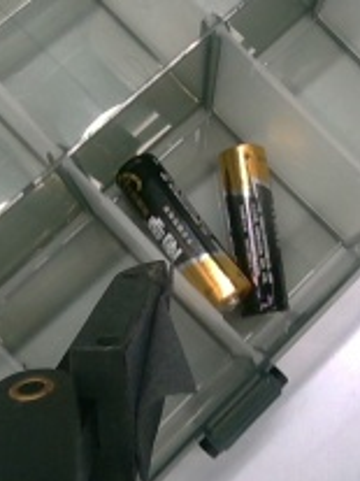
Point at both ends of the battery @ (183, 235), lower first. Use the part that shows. (237, 305) and (126, 162)
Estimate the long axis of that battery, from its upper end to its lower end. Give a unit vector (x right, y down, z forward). (0.58, 0.75, -0.31)
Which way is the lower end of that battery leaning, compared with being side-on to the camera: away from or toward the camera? Toward the camera.
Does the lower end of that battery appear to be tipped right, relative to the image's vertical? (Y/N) Y
